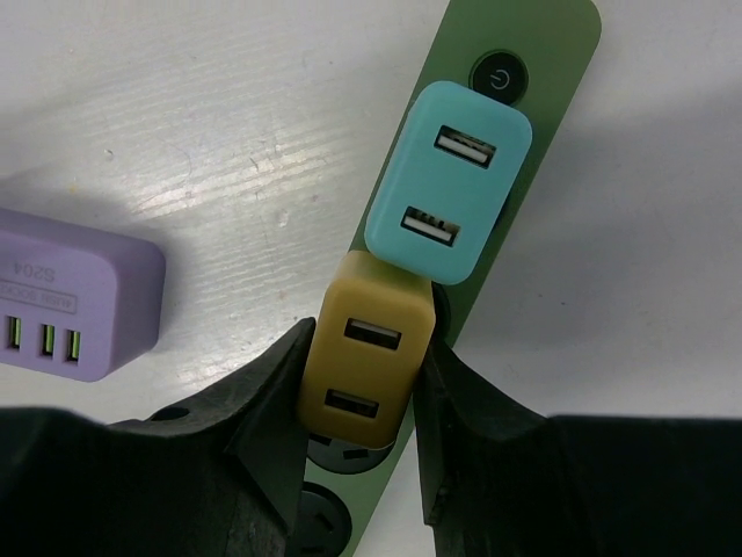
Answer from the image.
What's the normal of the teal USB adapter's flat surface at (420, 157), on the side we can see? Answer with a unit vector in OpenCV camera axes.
[-0.07, 0.21, -0.98]
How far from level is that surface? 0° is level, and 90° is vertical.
1°
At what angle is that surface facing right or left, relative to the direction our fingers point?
3° left
